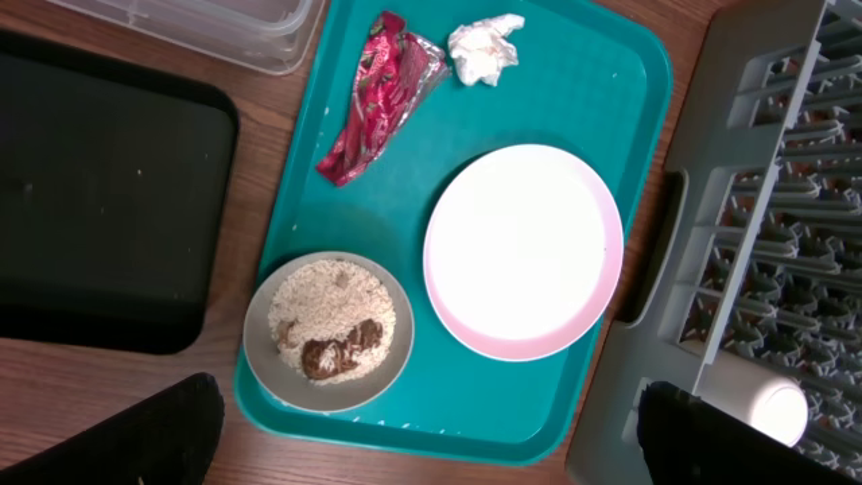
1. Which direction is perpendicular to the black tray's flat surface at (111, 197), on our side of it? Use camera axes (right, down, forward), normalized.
x=0.24, y=0.12, z=-0.96
